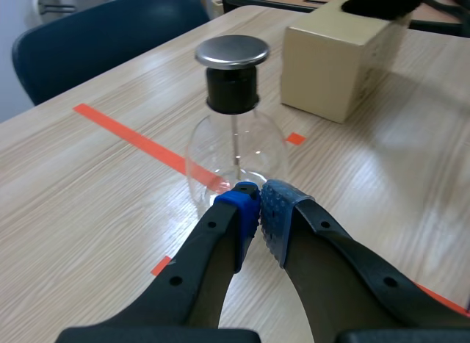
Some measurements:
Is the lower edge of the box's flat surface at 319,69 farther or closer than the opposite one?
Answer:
farther
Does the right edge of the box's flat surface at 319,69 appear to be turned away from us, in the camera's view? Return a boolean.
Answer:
false
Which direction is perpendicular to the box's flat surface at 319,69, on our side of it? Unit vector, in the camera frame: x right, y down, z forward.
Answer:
x=-0.64, y=0.54, z=-0.54
